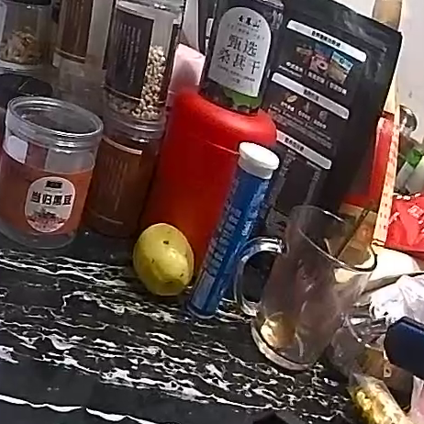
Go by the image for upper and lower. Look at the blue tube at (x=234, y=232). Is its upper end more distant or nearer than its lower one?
Nearer.

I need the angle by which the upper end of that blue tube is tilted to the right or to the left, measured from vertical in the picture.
21 deg right.

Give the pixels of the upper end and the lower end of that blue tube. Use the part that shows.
(x=264, y=145) and (x=198, y=316)

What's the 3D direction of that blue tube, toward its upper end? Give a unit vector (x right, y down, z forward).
(0.34, -0.86, -0.39)

